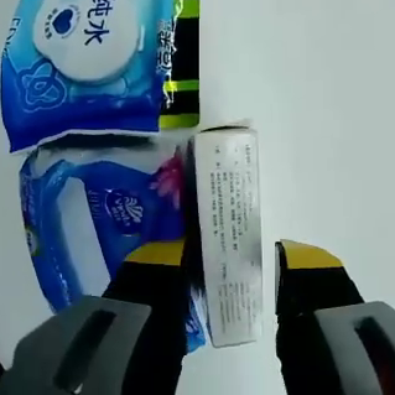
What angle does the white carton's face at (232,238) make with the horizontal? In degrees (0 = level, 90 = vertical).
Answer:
3 degrees.
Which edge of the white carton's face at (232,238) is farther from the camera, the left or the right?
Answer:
Right.
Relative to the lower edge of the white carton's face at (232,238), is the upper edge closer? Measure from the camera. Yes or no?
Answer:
Yes.
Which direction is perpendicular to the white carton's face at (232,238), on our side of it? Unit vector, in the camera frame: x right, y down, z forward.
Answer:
[0.09, 0.22, -0.97]
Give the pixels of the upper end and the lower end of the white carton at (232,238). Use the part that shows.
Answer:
(224,128) and (240,346)
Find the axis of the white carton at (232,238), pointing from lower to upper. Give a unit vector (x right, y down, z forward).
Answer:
[-0.07, -0.97, -0.23]
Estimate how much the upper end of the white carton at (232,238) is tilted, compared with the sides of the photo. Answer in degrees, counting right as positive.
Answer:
-4
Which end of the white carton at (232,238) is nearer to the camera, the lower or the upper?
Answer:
Upper.
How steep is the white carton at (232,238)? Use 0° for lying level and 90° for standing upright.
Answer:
1 degree.
